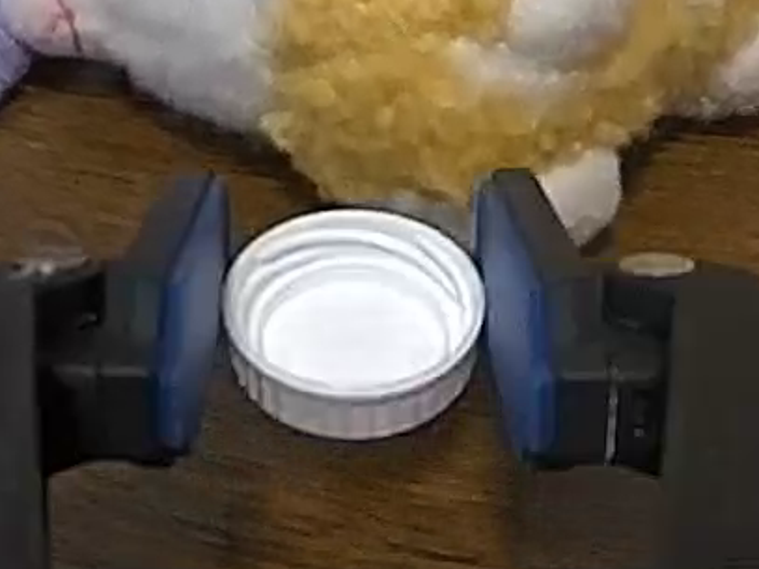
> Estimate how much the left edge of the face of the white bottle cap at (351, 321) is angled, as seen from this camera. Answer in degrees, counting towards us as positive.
4
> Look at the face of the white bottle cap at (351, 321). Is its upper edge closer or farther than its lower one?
farther
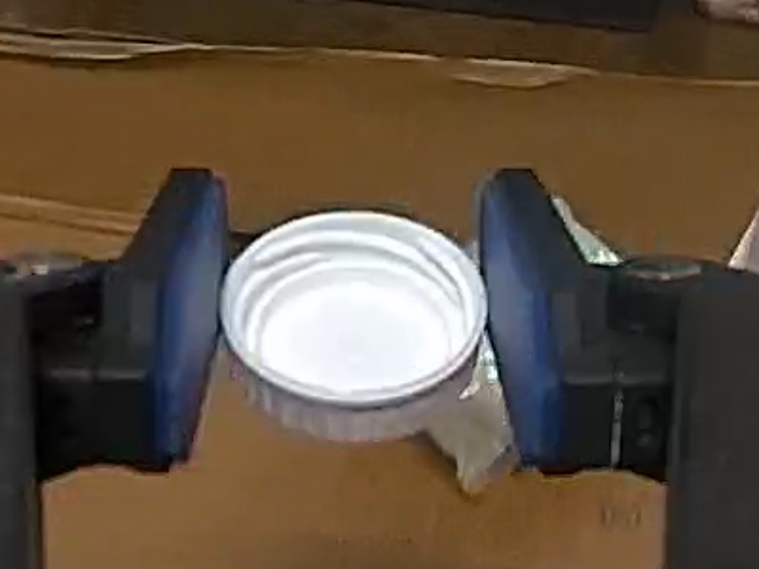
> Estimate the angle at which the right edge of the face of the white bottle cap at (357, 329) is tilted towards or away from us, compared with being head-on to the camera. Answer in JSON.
{"direction": "away", "degrees": 5}
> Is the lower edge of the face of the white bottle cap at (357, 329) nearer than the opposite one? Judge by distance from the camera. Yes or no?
yes
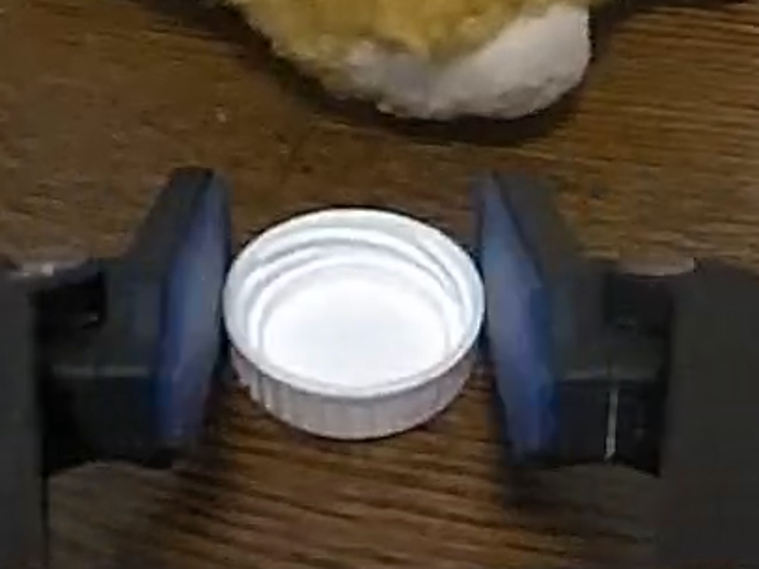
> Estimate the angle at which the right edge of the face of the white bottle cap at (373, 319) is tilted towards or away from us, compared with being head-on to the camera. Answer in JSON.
{"direction": "none", "degrees": 0}
